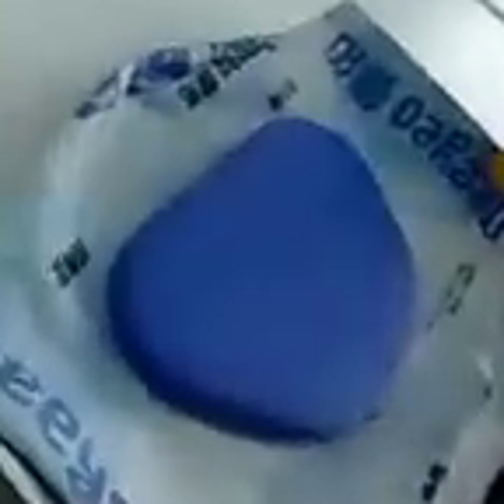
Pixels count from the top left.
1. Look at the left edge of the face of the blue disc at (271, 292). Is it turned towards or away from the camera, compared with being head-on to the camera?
towards
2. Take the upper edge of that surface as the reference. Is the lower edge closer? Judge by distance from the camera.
yes
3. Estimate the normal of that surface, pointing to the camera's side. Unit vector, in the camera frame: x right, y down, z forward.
(0.56, -0.48, -0.67)
